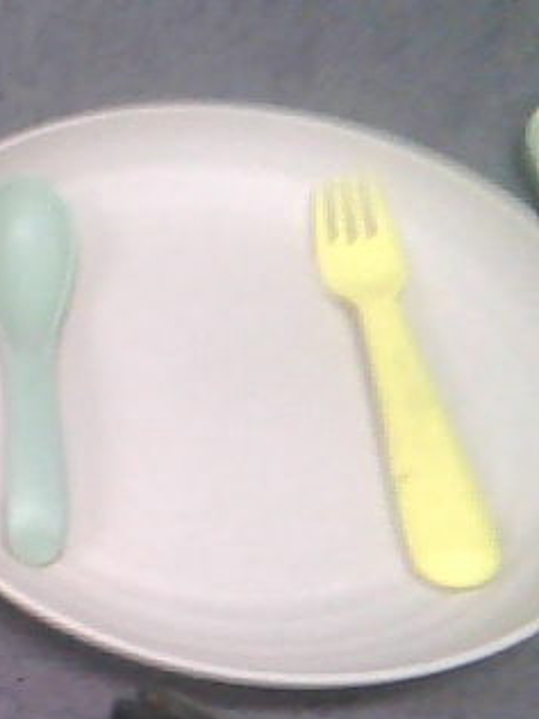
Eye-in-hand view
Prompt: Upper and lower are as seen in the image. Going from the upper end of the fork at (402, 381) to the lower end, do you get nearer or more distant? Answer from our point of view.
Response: Nearer.

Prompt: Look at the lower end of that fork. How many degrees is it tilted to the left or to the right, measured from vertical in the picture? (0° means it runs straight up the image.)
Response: Right by 17 degrees.

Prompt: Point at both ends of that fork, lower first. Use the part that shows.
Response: (465, 588) and (340, 177)

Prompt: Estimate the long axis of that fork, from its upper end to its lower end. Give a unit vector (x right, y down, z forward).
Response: (0.17, 0.75, -0.64)

